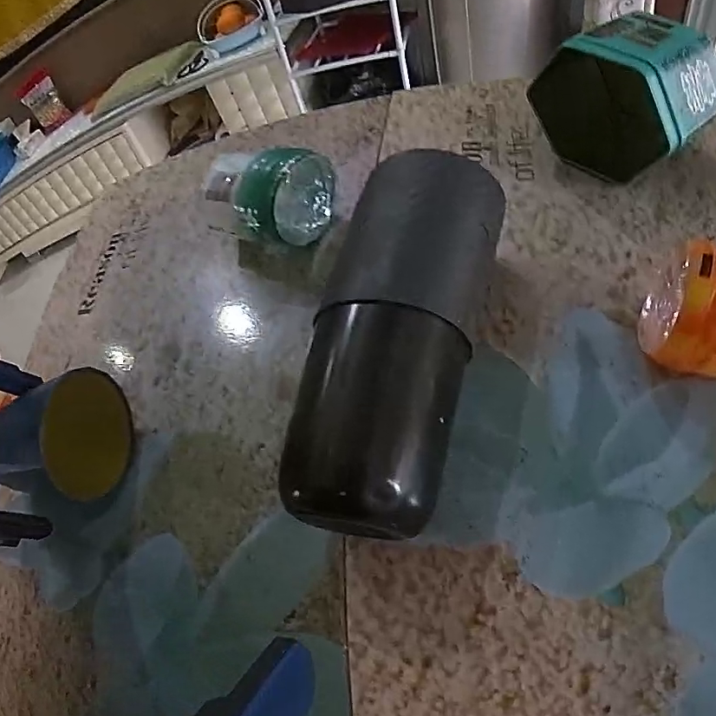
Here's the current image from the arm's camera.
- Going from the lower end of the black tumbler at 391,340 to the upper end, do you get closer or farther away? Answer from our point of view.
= Farther away.
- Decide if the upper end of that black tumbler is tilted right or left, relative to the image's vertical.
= Right.
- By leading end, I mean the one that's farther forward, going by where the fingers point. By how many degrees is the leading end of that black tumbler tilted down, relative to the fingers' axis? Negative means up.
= -66
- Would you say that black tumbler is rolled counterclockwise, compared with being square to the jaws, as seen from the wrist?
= No.
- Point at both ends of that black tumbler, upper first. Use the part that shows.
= 446,152 and 351,534
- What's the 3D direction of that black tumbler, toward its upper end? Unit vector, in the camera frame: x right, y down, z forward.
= [0.22, -0.92, 0.33]
